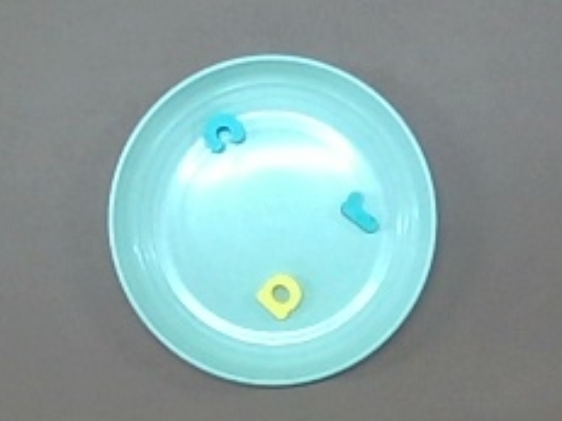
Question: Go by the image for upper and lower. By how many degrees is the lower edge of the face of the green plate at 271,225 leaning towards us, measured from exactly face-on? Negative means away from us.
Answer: 1

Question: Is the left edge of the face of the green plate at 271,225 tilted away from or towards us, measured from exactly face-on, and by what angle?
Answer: 1 deg away

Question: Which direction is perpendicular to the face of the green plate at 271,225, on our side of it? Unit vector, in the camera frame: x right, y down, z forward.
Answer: x=-0.01, y=-0.03, z=-1.00

